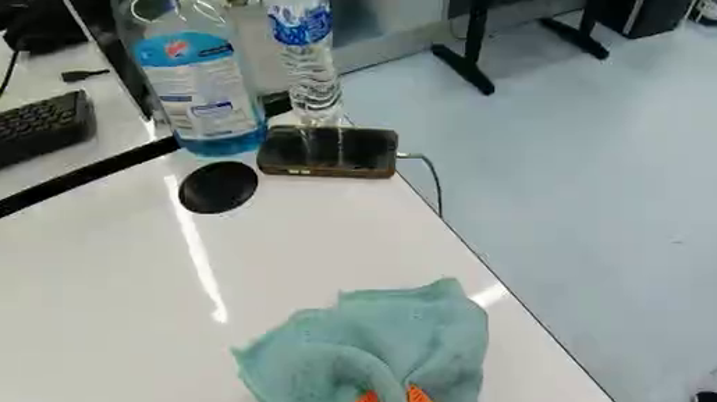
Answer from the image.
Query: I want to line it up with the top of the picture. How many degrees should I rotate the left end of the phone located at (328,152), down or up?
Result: Turn it down by 5°.
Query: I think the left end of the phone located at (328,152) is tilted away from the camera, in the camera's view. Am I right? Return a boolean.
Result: True
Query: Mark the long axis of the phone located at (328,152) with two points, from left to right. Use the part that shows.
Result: (255,146) and (396,158)
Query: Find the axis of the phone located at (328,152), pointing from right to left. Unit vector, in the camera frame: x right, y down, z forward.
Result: x=-0.98, y=-0.07, z=0.20
